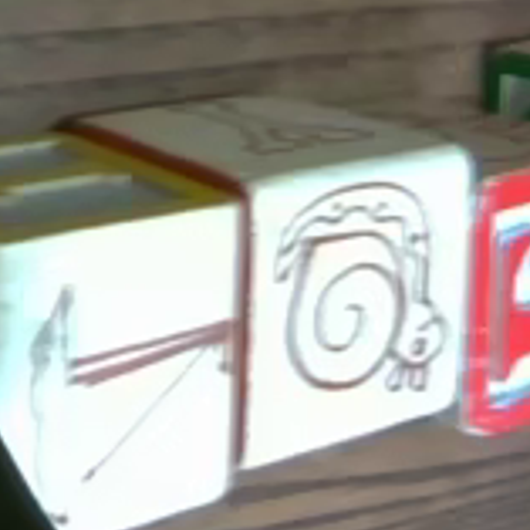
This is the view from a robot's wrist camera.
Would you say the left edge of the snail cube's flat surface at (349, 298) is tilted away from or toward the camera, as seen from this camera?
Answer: Toward the camera
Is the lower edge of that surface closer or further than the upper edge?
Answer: Further
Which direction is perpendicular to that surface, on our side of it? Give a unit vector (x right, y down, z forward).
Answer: (0.70, 0.29, -0.66)
